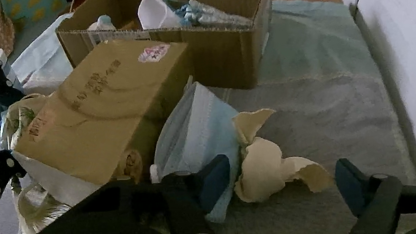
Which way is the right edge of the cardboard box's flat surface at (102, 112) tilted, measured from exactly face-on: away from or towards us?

towards

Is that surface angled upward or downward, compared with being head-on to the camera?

up

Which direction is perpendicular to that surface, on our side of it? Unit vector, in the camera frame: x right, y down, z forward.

(-0.13, -0.68, -0.72)

